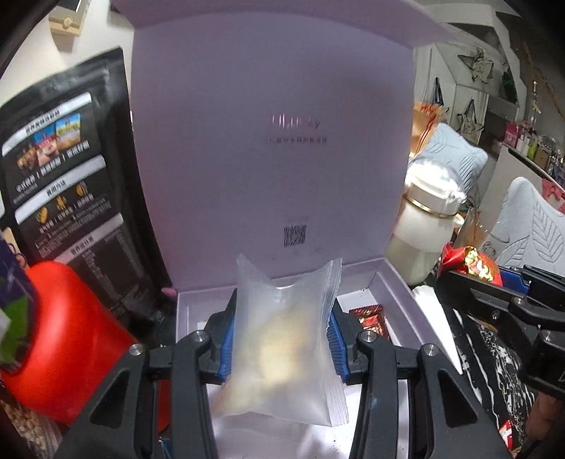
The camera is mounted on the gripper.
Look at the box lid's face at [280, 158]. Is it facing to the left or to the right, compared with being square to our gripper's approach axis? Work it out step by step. Normal (right, down, forward): [0.25, 0.49, -0.84]
Fingers: [-0.02, -0.22, 0.97]
Result: To the right.
